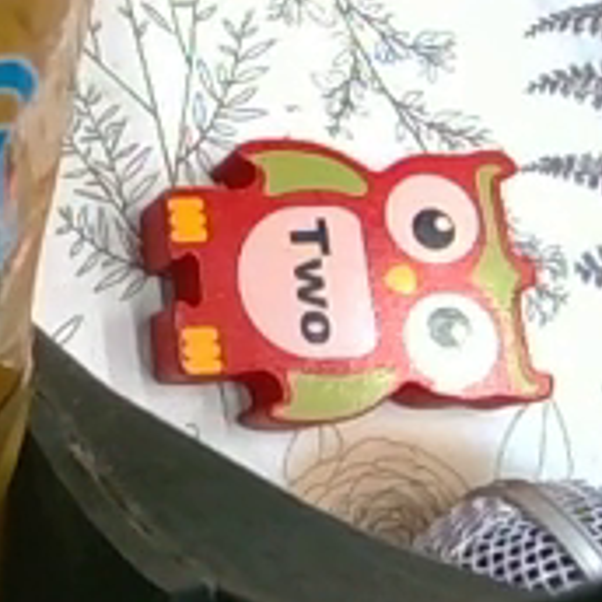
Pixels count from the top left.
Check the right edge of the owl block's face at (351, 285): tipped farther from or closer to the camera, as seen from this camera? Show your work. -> Normal (right, down, forward): x=0.34, y=-0.17, z=-0.92
Result: Farther.
